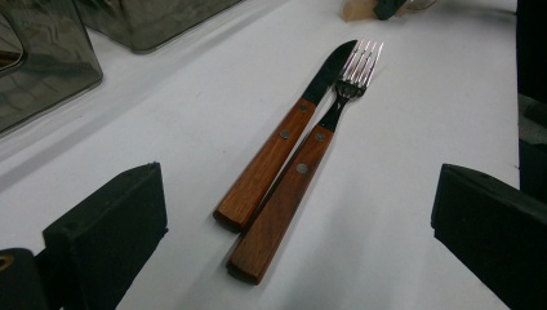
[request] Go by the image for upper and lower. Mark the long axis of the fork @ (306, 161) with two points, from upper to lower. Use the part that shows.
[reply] (377, 40) and (237, 278)
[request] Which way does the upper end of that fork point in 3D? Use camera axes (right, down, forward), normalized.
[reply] (0.45, -0.62, 0.64)
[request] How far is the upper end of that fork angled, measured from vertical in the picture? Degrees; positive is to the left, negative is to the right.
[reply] -31
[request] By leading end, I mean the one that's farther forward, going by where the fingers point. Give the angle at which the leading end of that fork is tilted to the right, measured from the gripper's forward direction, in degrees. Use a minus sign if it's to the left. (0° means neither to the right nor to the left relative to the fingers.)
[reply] 29
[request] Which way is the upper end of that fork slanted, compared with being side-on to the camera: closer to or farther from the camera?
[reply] farther
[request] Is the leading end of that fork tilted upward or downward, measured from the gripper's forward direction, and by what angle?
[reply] up by 26 degrees
